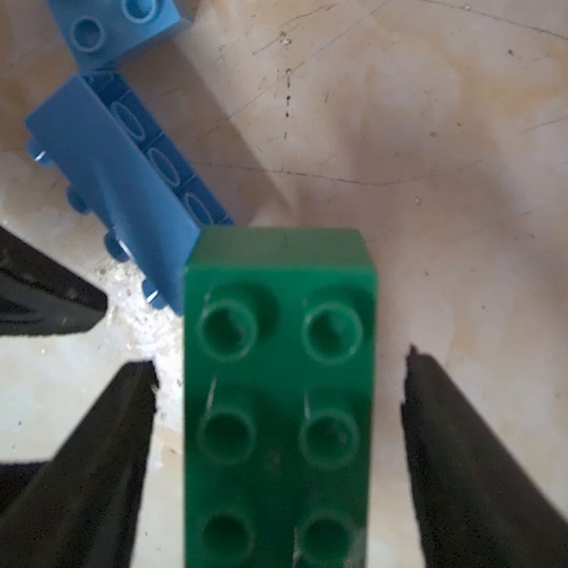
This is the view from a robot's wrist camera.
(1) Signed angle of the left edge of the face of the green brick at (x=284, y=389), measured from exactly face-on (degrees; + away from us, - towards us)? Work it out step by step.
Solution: Normal (right, down, forward): (0.02, 0.30, -0.95)
Result: -1
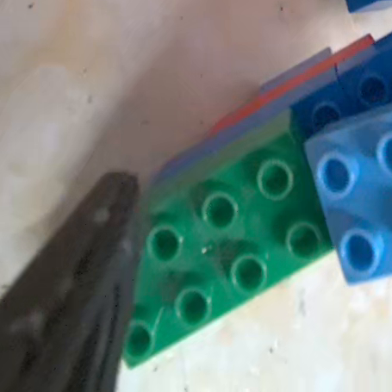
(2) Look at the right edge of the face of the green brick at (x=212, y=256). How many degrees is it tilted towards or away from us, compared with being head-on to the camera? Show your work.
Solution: Normal (right, down, forward): (-0.10, 0.31, -0.95)
Result: 4° towards
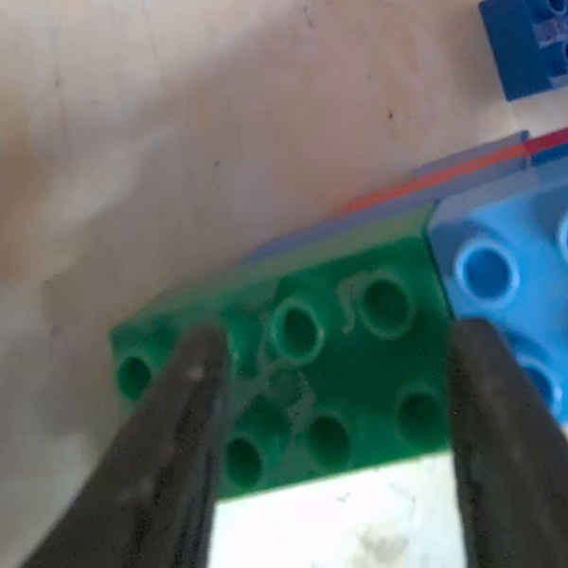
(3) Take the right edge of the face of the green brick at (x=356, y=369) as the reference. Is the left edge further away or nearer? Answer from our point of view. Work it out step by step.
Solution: Normal (right, down, forward): (-0.37, 0.33, -0.87)
Result: Further away
